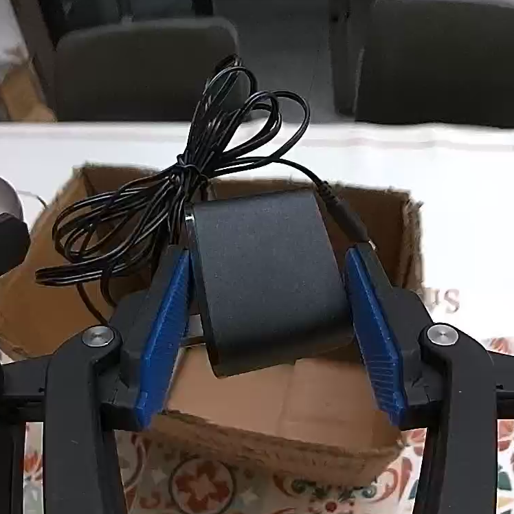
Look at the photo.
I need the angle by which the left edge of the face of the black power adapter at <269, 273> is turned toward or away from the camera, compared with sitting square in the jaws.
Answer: toward by 8°
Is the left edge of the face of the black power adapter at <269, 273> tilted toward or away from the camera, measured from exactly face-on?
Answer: toward
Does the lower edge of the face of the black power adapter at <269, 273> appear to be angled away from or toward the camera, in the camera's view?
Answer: toward
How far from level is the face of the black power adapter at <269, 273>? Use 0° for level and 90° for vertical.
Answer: 24°
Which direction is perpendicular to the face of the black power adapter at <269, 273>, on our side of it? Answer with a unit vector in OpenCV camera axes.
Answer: (0.12, -0.33, -0.93)
